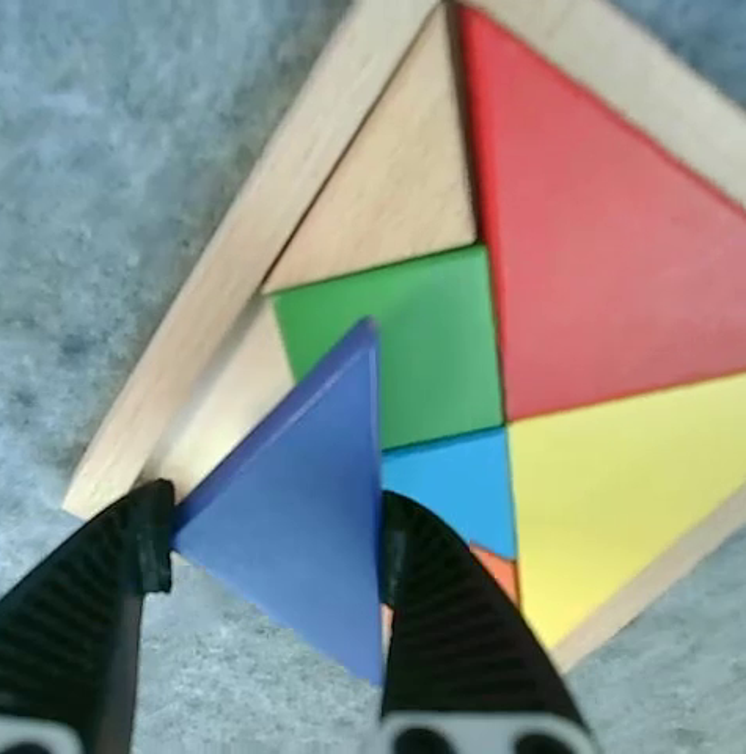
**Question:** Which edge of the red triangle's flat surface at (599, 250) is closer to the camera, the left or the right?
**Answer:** Left.

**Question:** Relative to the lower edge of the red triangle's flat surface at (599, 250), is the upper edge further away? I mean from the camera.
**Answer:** No.

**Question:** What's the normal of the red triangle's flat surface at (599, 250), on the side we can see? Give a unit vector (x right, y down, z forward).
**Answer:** x=0.20, y=0.49, z=-0.85

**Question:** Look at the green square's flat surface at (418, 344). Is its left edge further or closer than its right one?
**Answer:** Closer.

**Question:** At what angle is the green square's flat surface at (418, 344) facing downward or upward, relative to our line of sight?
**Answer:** Down by 28 deg.

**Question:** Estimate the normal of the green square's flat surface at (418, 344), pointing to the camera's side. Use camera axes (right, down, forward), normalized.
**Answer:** x=0.16, y=0.50, z=-0.85

